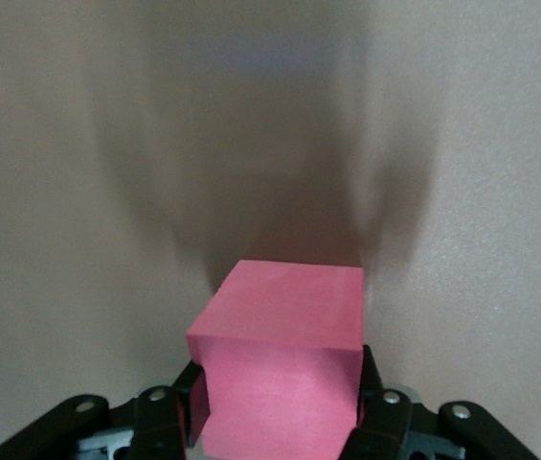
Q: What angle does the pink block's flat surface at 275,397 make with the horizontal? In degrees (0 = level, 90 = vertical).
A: 3 degrees
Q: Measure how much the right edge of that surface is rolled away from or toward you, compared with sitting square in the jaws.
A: Toward by 8 degrees
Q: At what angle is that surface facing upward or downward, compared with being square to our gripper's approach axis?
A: Down by 16 degrees
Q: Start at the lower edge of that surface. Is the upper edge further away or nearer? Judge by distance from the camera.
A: Nearer
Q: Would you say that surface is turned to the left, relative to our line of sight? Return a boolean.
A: True
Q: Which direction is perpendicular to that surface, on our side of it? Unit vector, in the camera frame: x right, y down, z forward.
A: (-0.23, 0.34, -0.91)
